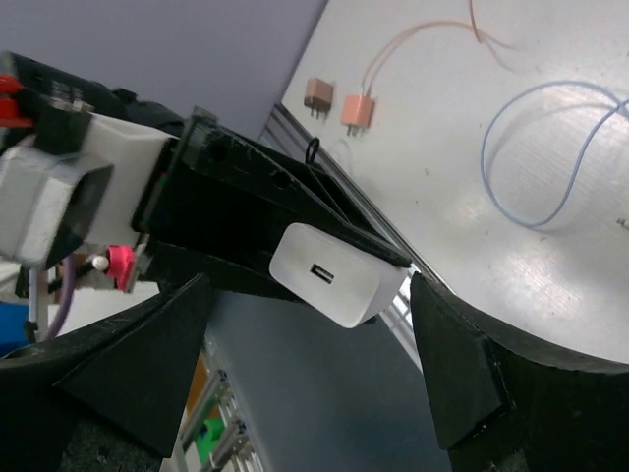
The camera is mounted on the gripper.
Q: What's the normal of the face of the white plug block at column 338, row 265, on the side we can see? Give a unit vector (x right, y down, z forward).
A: [-0.44, -0.01, -0.90]
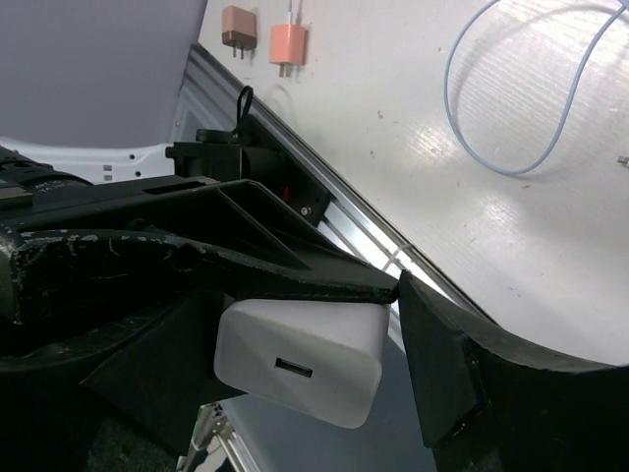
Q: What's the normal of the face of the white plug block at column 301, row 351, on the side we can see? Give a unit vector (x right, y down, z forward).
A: [-0.24, 0.29, -0.93]
